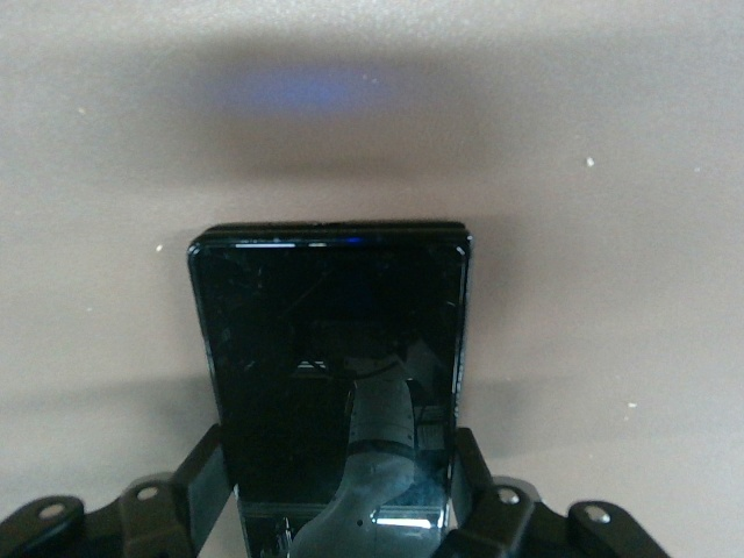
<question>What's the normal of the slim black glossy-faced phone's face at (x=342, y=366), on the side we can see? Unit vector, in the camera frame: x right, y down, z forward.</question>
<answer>[0.00, 0.36, -0.93]</answer>
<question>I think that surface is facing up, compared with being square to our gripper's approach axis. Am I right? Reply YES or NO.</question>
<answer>NO</answer>
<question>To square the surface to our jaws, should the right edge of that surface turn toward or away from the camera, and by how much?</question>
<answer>Turn it 1 degree away from the camera</answer>
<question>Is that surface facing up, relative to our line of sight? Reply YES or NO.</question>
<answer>NO</answer>
